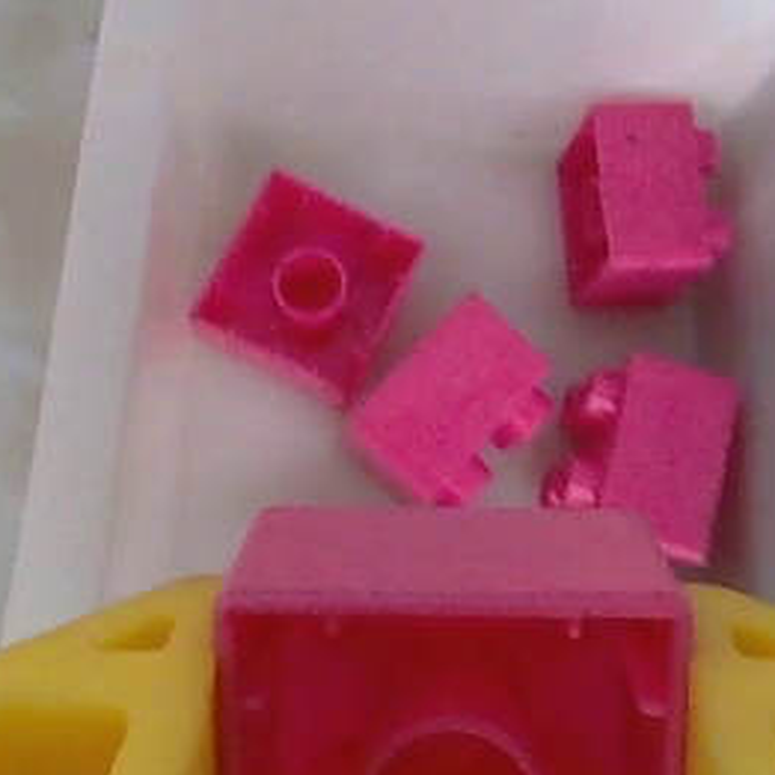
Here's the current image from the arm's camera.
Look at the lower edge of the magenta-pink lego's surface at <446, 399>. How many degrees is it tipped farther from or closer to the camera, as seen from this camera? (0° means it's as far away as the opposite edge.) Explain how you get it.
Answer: Normal (right, down, forward): [0.06, -0.12, -0.99]
Result: 6 degrees closer
